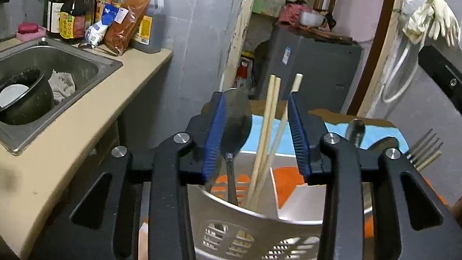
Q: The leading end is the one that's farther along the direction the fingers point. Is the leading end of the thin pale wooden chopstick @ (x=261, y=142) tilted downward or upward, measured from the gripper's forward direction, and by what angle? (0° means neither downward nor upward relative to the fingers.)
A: 49 deg up
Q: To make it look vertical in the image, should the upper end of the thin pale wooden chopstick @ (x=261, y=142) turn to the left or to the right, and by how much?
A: turn it 11 deg left
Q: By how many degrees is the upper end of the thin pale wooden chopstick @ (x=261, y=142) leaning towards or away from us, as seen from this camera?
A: 0 deg
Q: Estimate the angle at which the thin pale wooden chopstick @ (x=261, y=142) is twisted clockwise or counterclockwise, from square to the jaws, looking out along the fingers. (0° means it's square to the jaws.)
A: 14 deg CW
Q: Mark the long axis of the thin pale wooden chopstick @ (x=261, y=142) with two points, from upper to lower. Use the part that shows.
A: (x=273, y=75) and (x=247, y=207)
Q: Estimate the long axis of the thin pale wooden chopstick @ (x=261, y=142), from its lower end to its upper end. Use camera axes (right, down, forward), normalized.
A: (0.21, -0.98, 0.02)
